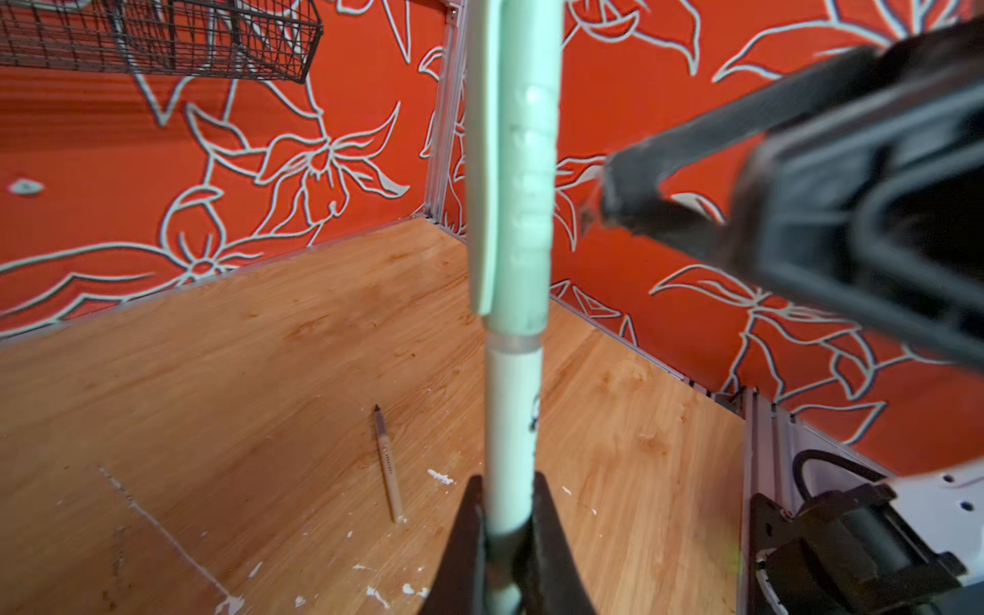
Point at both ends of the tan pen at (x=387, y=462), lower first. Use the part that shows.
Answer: (x=399, y=524) and (x=376, y=405)
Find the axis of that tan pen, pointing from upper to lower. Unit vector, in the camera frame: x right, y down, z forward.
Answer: [0.39, 0.63, -0.67]
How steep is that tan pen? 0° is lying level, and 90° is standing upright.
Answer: 0°
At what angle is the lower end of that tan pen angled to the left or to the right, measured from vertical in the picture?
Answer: to the right by 11°
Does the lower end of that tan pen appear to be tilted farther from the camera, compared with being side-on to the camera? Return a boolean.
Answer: false
